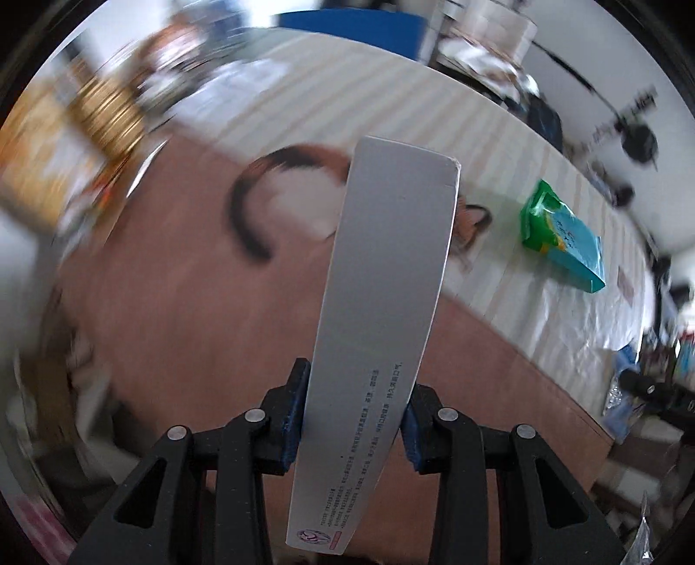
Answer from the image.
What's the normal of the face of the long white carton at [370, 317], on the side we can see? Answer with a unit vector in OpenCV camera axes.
(-0.06, 0.09, -0.99)

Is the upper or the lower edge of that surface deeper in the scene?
The lower edge.

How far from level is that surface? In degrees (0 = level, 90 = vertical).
21°.

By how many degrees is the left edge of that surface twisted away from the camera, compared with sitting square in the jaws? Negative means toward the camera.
4

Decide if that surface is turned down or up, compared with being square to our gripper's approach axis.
Up.

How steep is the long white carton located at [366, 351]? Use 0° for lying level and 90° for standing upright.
22°.

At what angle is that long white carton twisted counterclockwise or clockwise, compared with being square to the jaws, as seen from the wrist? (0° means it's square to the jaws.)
Clockwise by 10°.

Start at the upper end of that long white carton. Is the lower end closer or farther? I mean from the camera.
Farther.

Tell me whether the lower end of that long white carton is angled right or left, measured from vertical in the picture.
Left.

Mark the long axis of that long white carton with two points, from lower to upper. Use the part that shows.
[312, 551] and [407, 143]

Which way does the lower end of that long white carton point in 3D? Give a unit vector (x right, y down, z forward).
(-0.19, 0.98, 0.11)

